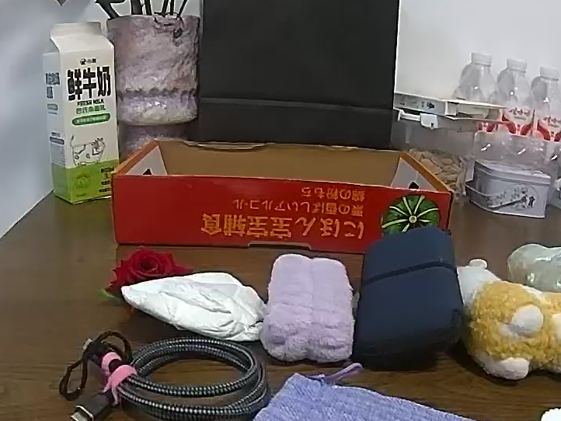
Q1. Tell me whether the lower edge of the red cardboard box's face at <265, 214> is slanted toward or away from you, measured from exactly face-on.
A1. Away

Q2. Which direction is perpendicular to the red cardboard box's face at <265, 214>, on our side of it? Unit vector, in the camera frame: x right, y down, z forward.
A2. [0.01, 0.31, -0.95]

